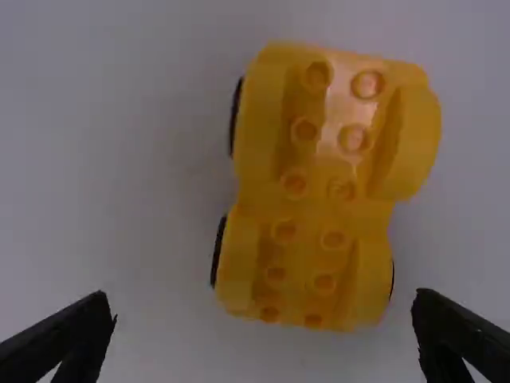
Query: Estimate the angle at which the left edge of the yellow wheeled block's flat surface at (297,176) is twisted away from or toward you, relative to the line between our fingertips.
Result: toward by 1 degree
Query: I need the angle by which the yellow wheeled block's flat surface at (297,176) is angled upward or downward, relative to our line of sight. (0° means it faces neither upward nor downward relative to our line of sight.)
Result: down by 11 degrees
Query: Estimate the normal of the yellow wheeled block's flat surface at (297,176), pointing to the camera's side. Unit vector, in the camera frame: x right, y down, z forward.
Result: [-0.01, 0.23, -0.97]
